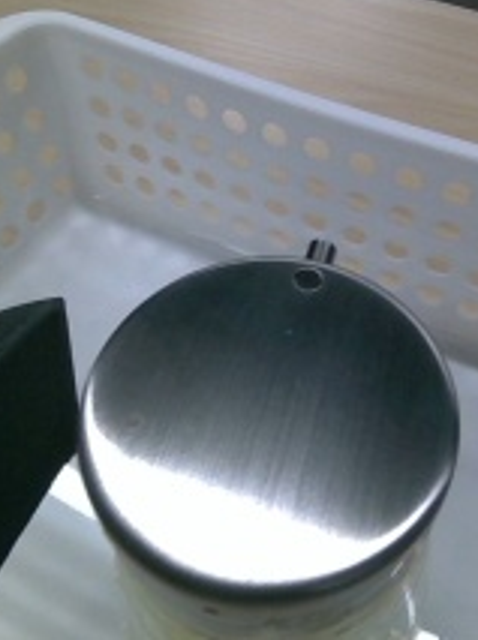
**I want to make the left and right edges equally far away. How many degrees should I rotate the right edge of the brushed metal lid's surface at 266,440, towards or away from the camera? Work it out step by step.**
Normal (right, down, forward): [-0.07, -0.58, -0.81]
Result: turn it 2 degrees away from the camera

